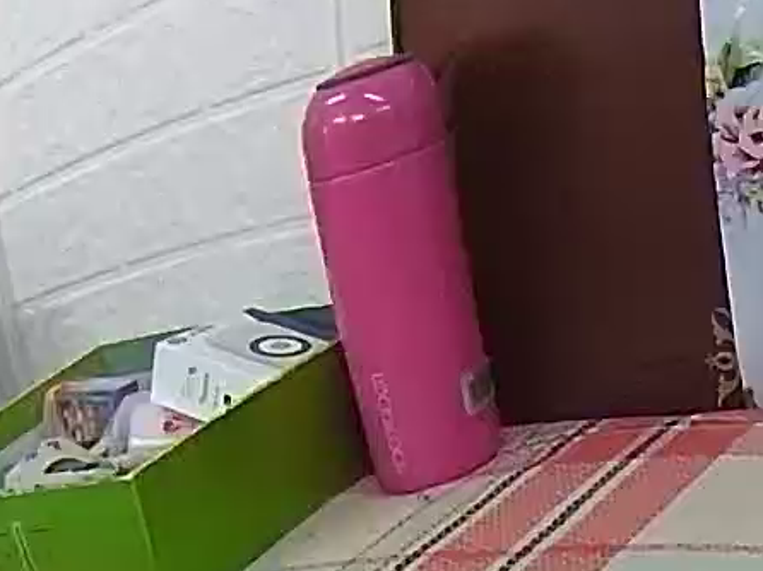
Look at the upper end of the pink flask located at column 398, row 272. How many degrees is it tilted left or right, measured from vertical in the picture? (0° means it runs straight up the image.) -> Left by 11 degrees
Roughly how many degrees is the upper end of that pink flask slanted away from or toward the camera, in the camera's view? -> Toward the camera by 11 degrees
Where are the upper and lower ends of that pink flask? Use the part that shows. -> column 364, row 60 and column 448, row 484
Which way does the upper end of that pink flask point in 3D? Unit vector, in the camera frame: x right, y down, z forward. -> x=-0.27, y=-0.94, z=-0.19
